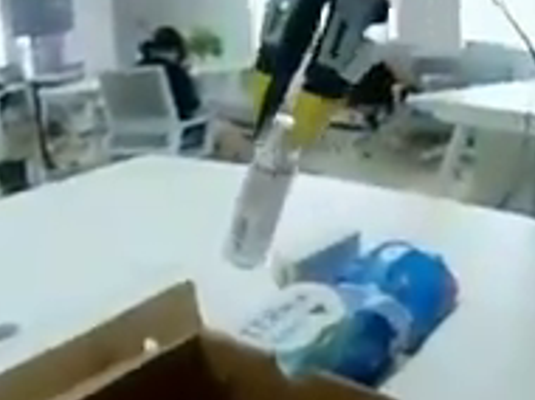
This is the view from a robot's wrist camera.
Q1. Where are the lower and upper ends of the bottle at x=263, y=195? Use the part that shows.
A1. x=242, y=267 and x=284, y=123

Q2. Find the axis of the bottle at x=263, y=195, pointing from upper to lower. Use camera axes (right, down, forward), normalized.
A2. (-0.27, 0.92, 0.29)

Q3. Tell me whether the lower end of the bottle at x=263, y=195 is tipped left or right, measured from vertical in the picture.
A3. Left.

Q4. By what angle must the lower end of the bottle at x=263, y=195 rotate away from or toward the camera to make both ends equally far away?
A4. Turn it toward the camera by 17°.

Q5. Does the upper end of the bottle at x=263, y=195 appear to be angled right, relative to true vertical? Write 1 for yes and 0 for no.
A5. 1

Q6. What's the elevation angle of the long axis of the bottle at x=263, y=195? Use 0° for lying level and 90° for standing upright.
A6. 72°.

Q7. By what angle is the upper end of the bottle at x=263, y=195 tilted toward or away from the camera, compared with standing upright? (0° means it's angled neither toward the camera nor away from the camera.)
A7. Toward the camera by 1°.

